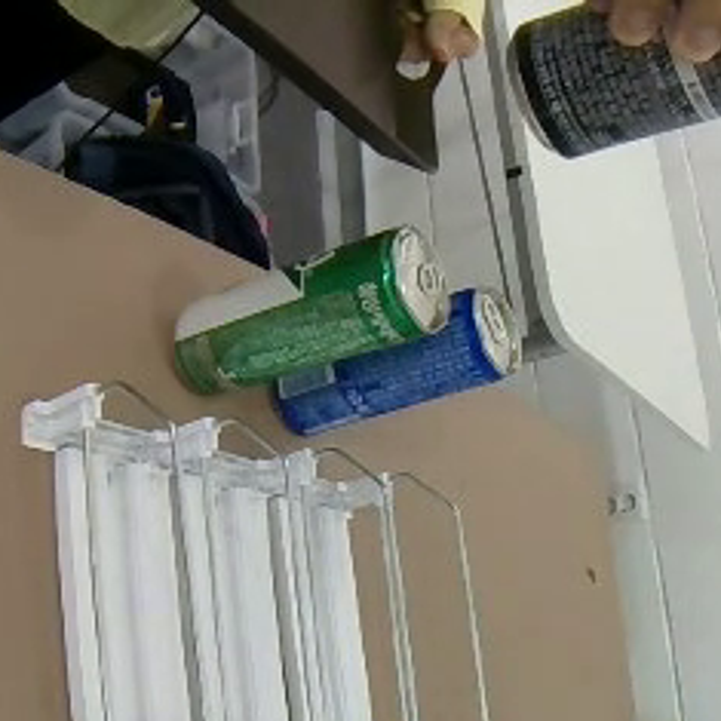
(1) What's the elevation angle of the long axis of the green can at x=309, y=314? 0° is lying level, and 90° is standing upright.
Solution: 84 degrees
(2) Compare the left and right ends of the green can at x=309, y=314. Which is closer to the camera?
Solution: the right end
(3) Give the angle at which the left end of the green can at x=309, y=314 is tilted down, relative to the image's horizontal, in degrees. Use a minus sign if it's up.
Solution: 17
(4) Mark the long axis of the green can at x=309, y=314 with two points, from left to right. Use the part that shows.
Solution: x=176, y=359 and x=444, y=275
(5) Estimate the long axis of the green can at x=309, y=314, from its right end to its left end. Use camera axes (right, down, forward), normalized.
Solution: x=-0.88, y=0.24, z=0.42
